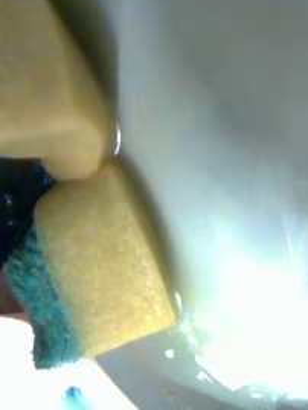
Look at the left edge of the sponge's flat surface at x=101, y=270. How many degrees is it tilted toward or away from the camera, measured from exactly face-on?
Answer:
17 deg away.
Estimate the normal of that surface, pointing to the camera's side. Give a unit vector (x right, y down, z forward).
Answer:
(-0.22, 0.01, -0.97)
